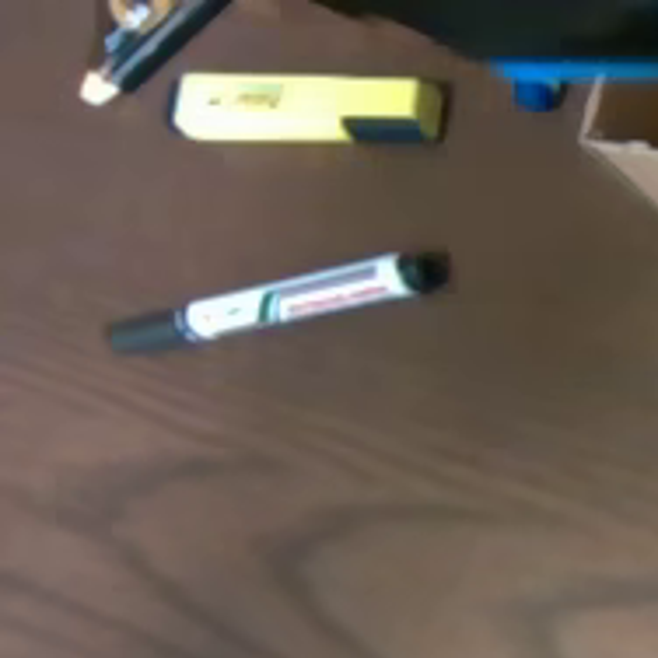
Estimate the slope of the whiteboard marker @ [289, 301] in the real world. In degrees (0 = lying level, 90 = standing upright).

1°

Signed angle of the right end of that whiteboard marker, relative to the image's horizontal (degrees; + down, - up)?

-13

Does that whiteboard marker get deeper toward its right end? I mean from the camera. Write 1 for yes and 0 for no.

0

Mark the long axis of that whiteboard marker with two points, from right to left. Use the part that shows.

[447, 264] and [109, 342]

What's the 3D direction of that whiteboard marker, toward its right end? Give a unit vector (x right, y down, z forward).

(0.74, -0.25, -0.62)

